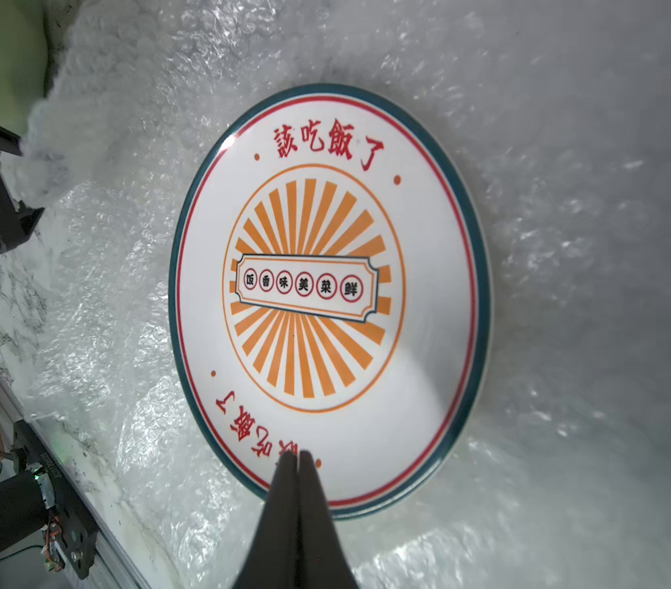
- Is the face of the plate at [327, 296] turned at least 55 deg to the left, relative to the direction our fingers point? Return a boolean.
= false
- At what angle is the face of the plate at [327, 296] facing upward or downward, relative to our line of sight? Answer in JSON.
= {"direction": "down", "degrees": 5}
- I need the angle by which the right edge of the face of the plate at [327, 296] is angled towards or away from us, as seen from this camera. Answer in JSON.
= {"direction": "towards", "degrees": 30}
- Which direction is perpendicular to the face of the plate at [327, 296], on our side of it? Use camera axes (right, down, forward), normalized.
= (-0.48, 0.08, -0.87)
